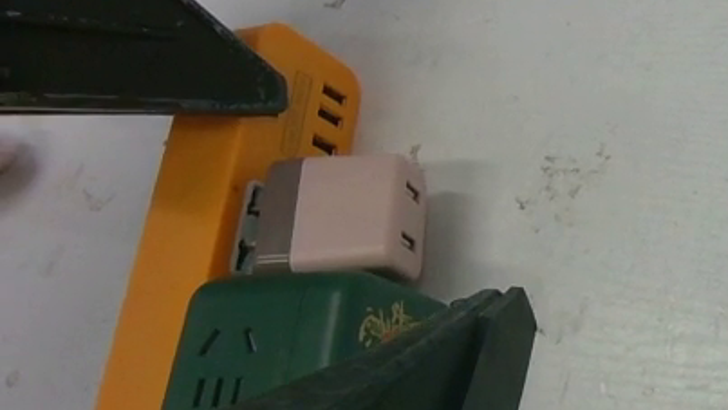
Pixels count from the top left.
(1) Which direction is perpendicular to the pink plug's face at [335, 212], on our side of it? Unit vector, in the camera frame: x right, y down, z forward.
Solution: [-0.39, -0.39, -0.83]
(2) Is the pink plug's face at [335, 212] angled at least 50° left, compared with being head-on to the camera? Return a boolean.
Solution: false
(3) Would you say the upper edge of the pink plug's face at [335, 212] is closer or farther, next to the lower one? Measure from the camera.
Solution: farther
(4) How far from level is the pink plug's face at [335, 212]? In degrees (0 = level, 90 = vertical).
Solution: 16°
